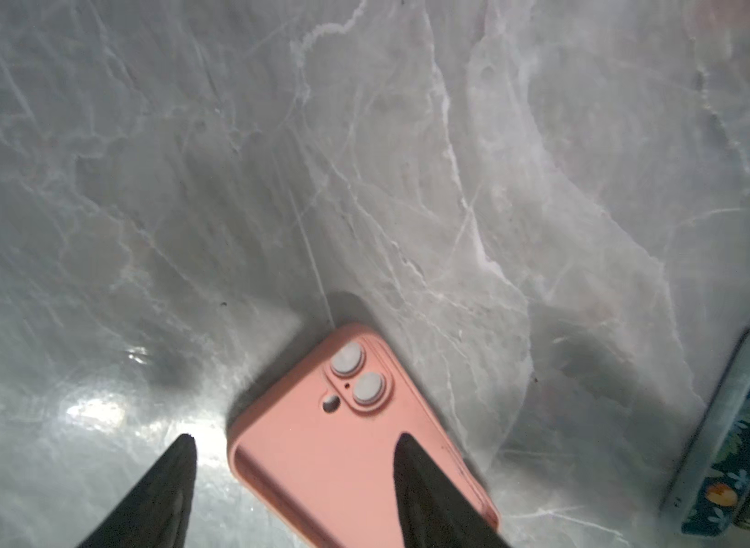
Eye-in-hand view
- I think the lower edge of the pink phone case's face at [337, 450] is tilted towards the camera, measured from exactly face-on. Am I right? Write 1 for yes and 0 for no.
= 0
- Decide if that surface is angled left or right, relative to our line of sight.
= right
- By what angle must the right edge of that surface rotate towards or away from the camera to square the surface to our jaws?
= turn it 16° towards the camera
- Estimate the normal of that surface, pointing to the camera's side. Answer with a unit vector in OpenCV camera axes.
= x=0.51, y=0.18, z=-0.84
